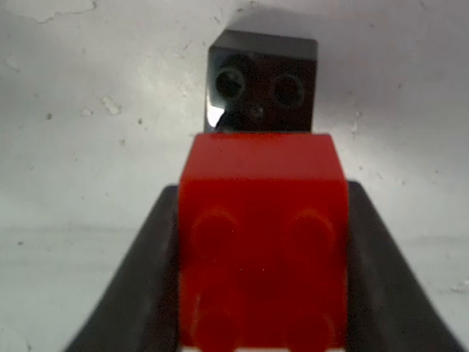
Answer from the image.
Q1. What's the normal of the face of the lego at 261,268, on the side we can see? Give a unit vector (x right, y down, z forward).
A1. (-0.05, 0.36, -0.93)

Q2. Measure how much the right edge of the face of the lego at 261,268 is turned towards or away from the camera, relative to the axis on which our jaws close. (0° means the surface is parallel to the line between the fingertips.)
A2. 0 degrees.

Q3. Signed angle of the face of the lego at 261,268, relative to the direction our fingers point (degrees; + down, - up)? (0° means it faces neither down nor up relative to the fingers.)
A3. -30

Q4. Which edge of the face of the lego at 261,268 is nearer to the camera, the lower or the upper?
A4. Upper.

